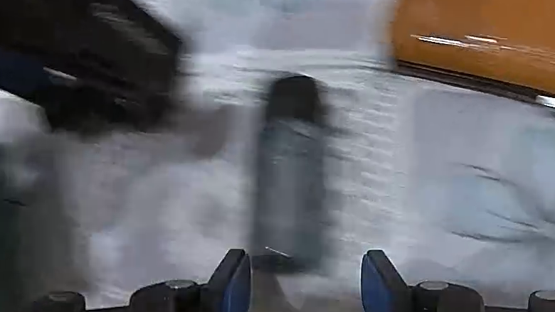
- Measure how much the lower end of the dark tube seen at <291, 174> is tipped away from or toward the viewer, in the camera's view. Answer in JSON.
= {"direction": "toward", "degrees": 29}
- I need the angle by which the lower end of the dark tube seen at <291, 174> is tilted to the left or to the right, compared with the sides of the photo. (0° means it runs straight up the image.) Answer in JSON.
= {"direction": "left", "degrees": 2}
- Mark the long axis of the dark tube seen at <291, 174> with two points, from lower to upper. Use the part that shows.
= <288, 274> and <296, 74>
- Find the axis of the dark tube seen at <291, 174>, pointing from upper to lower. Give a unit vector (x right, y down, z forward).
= [-0.05, 0.87, -0.49]
